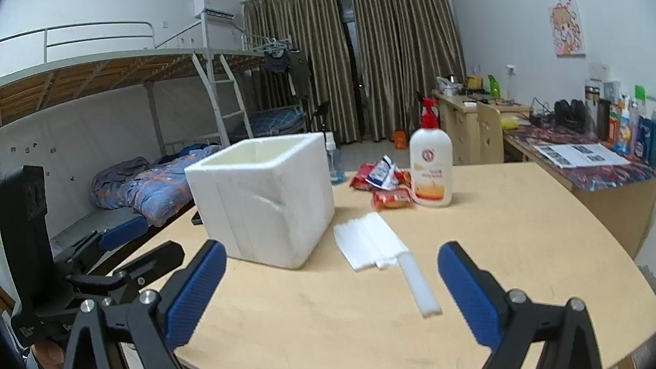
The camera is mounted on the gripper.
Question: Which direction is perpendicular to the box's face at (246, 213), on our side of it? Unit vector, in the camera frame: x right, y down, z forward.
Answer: [-0.32, 0.41, -0.86]

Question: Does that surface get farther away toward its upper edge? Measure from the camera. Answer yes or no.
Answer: No

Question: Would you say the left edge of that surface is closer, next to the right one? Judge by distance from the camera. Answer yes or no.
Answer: No

